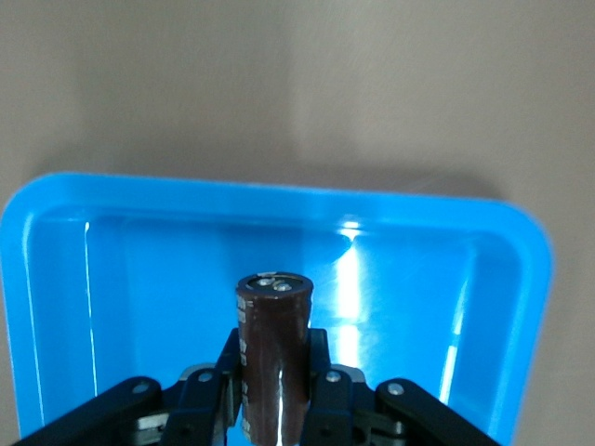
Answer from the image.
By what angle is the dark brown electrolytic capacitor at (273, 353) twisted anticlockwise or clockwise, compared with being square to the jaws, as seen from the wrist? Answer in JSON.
{"direction": "clockwise", "degrees": 1}

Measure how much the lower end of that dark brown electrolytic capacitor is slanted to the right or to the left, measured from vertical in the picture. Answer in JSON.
{"direction": "none", "degrees": 0}

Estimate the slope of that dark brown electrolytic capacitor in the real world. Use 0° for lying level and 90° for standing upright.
8 degrees

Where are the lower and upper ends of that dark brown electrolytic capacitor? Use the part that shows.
(274, 445) and (273, 272)

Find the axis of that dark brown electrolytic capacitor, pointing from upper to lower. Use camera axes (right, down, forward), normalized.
[0.00, 1.00, 0.07]

